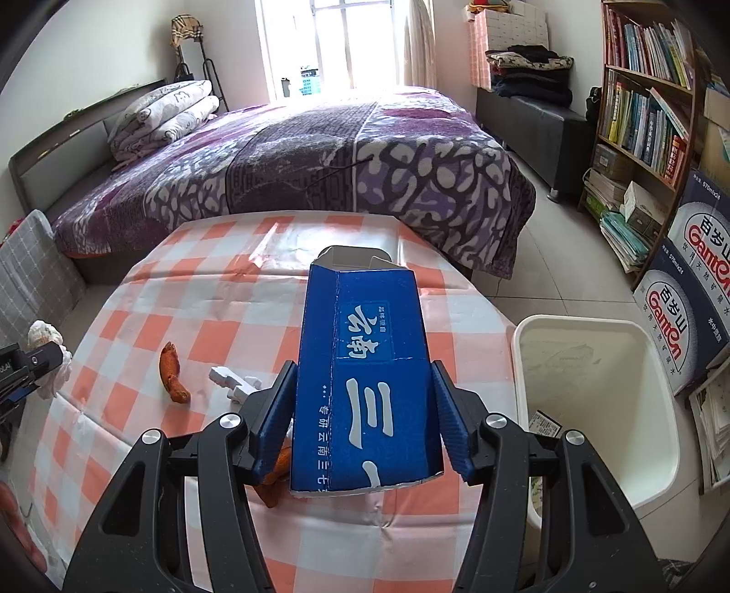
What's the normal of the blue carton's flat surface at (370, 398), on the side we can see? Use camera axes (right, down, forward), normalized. x=0.07, y=-0.62, z=-0.78
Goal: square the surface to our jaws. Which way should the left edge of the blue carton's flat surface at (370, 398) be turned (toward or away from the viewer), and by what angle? turn it away from the viewer by 4 degrees
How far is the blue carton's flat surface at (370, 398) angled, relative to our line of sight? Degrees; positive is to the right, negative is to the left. 6
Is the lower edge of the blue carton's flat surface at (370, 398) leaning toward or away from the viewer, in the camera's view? toward
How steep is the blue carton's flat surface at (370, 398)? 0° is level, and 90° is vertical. 9 degrees
